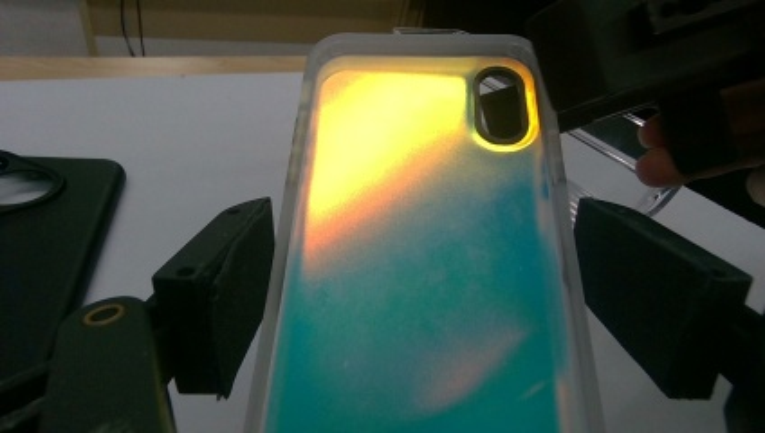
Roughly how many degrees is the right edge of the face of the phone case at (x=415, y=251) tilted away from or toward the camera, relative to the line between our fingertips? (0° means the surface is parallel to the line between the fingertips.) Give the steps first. Normal (right, down, forward): x=-0.02, y=-0.42, z=-0.91
Line between the fingertips: x=1.00, y=0.01, z=0.00
Result: Toward by 1°.
